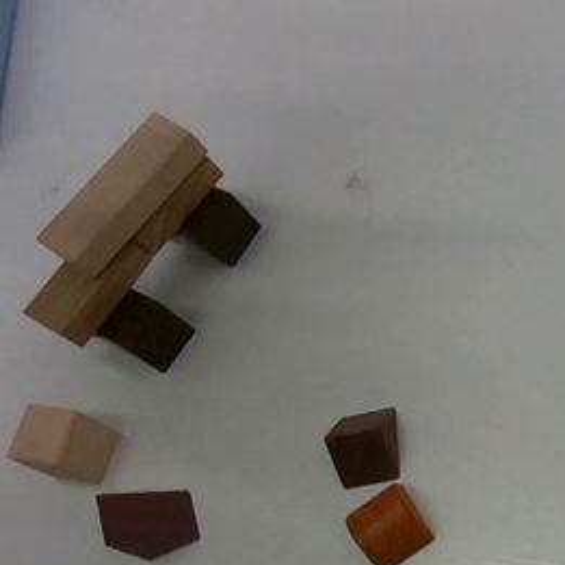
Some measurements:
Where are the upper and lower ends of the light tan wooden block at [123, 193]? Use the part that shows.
[182, 126] and [64, 261]
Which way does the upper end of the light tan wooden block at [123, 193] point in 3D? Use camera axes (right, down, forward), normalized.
x=0.61, y=-0.78, z=0.14
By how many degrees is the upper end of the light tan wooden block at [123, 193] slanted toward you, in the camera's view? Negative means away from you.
-7
